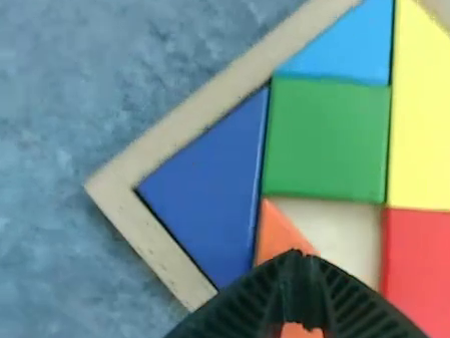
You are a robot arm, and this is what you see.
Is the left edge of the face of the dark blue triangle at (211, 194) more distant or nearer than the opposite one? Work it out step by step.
Normal (right, down, forward): (-0.15, -0.09, -0.99)
Result: More distant.
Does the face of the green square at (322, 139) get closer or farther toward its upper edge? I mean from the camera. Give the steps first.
Normal (right, down, forward): (-0.17, -0.12, -0.98)
Result: Farther.
